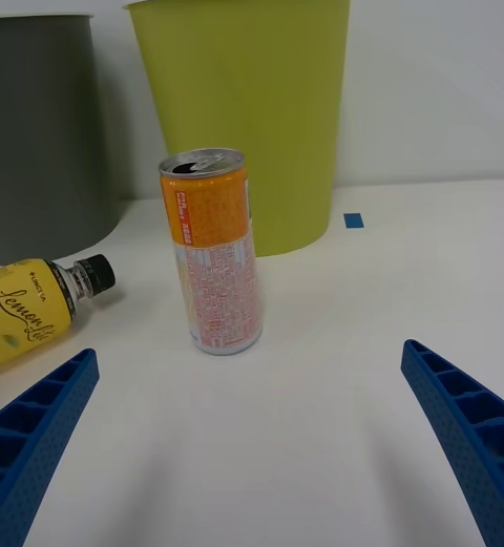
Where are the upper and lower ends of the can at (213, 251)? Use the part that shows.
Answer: (200, 149) and (227, 354)
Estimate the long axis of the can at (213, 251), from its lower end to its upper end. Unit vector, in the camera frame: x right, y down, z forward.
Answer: [-0.07, -0.84, -0.54]
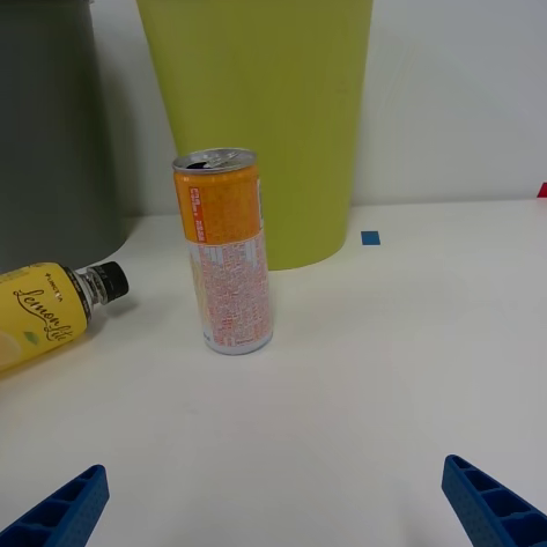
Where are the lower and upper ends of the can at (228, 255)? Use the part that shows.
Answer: (243, 353) and (212, 149)
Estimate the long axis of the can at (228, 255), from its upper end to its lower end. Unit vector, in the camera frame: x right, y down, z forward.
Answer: [0.08, 0.88, 0.47]
